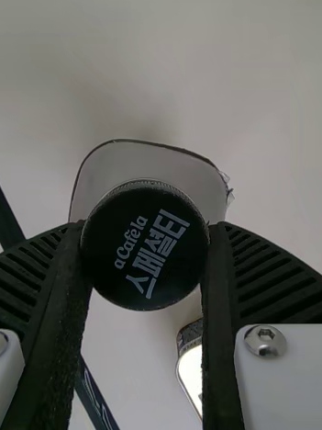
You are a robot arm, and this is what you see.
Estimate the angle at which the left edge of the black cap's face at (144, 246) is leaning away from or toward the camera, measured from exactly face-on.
4° away
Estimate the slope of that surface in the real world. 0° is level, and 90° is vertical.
10°
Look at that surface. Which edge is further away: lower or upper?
lower
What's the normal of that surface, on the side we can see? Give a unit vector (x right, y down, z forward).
(-0.02, 0.29, -0.96)
